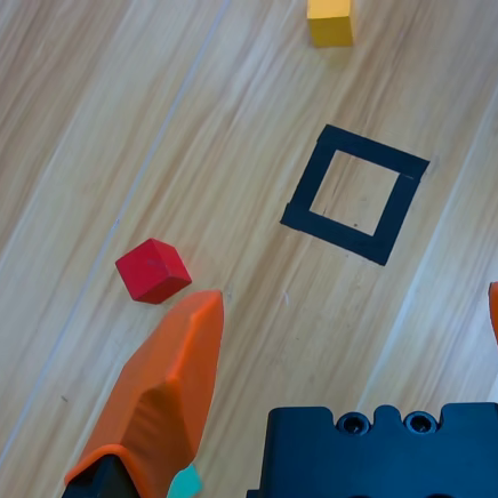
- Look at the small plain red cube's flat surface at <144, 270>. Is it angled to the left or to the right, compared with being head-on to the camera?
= Left.
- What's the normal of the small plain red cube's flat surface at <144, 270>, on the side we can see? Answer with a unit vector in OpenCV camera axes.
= [-0.35, -0.15, -0.93]
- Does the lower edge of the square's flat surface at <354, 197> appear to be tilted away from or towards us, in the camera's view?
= Towards.
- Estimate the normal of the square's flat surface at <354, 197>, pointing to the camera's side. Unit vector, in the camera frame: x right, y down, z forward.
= [-0.33, -0.21, -0.92]
